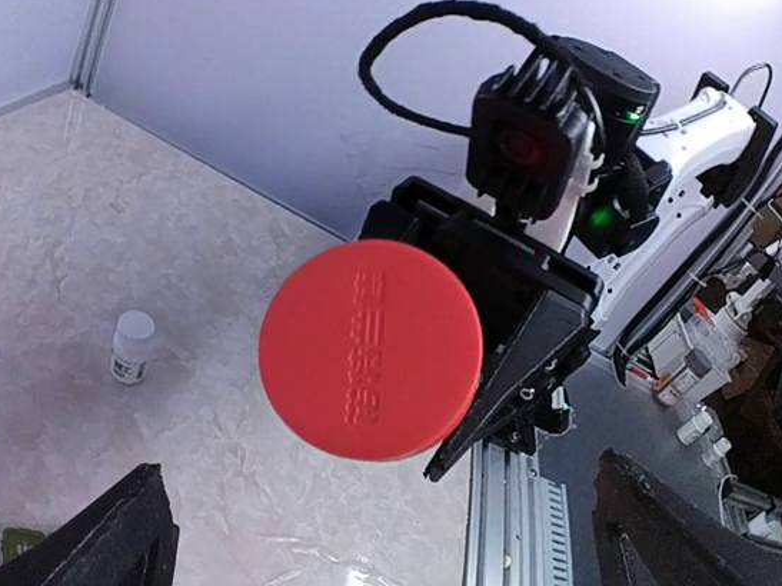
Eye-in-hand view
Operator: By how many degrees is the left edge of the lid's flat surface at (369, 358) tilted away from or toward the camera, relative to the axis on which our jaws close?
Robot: 9 degrees away from the camera.
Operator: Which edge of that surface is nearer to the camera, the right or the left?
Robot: The right edge.
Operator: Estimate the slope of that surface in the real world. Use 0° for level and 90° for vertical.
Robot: 51 degrees.
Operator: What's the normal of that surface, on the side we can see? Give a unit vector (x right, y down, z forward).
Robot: x=-0.14, y=-0.24, z=-0.96
